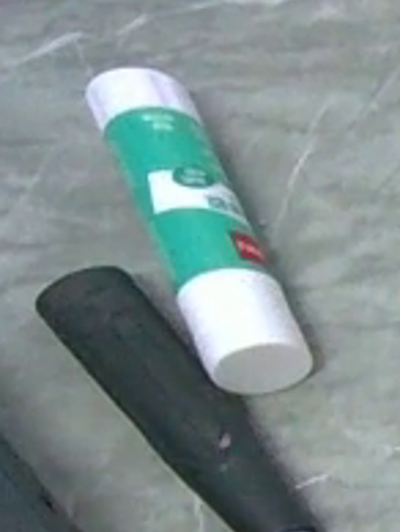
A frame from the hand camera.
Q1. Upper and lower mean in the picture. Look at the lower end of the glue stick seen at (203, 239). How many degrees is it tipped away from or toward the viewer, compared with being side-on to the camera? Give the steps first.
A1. Ends: lower (275, 390); upper (120, 69)
Axis, upper to lower (right, down, forward): (0.24, 0.75, -0.62)
Result: 40° toward the viewer

